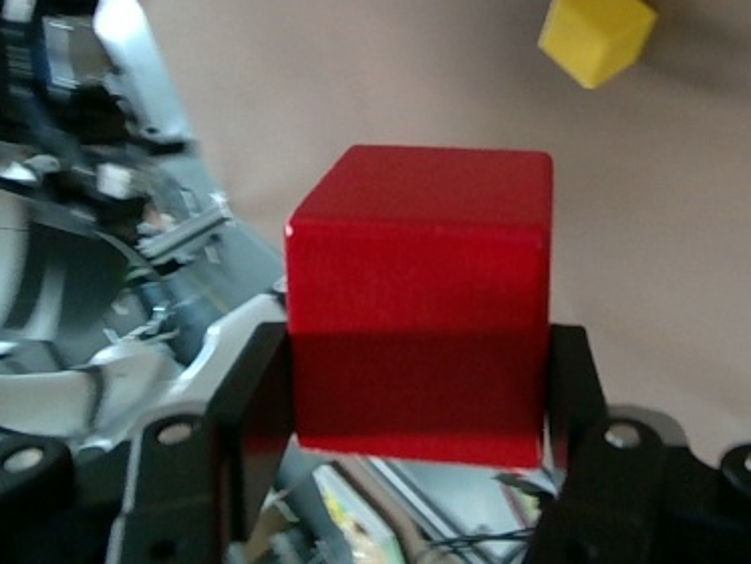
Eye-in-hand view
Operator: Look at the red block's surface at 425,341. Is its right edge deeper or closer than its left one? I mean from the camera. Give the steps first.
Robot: Normal (right, down, forward): x=-0.25, y=0.39, z=-0.89
Result: Closer
